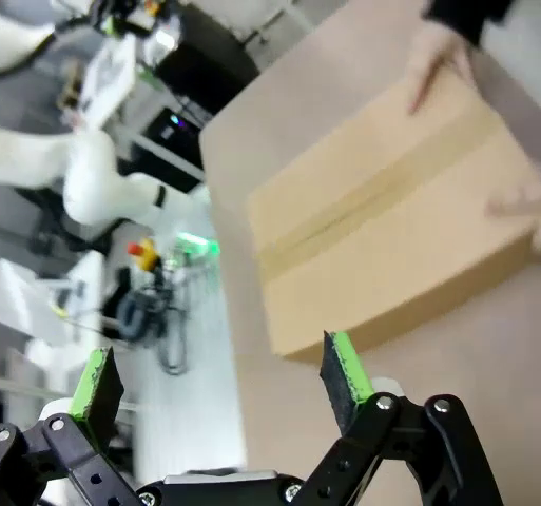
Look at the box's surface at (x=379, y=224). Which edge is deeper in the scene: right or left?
left
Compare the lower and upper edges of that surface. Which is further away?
upper
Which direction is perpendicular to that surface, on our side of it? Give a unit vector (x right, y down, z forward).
[-0.64, -0.31, -0.70]
